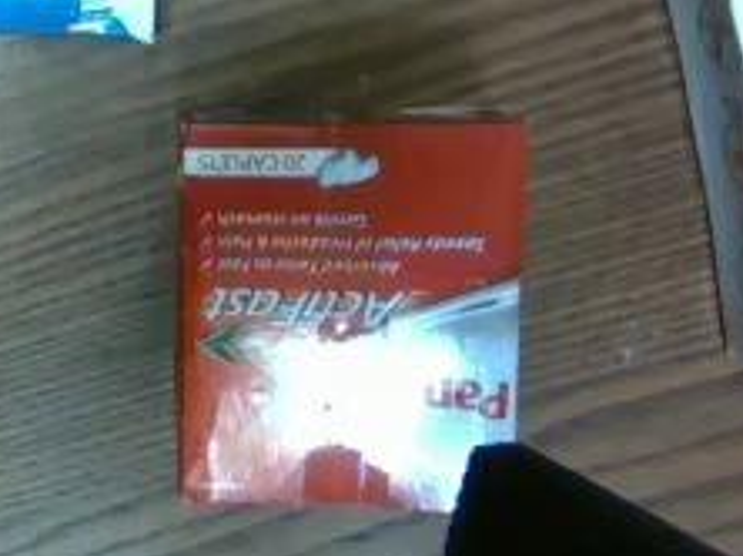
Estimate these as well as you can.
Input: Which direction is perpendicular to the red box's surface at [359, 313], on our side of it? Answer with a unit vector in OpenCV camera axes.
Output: [0.20, 0.26, -0.94]
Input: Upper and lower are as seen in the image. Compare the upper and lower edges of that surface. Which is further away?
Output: lower
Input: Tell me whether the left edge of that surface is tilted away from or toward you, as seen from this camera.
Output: toward
